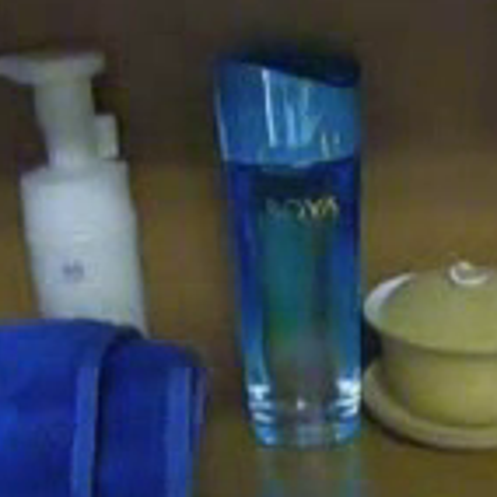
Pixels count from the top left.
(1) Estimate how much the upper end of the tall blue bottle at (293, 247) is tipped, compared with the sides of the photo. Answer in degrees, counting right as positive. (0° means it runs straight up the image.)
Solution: -3
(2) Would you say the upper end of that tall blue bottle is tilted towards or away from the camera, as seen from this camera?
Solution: Towards
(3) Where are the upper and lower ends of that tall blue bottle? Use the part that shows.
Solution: (283, 51) and (306, 444)
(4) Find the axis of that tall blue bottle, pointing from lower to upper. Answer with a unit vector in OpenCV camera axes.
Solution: x=-0.07, y=-0.91, z=-0.42
